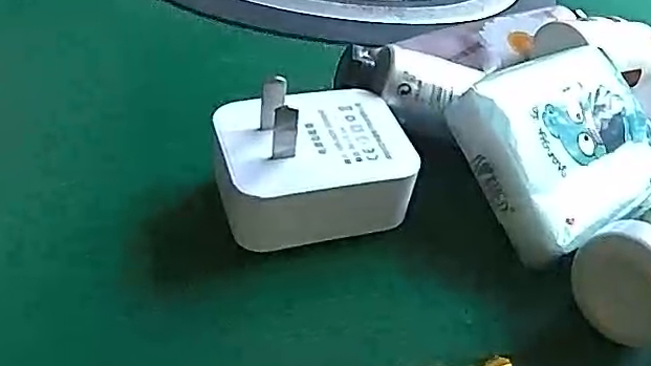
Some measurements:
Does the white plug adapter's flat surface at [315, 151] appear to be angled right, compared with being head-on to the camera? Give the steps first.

Normal (right, down, forward): (0.13, -0.69, -0.71)
Result: Yes.

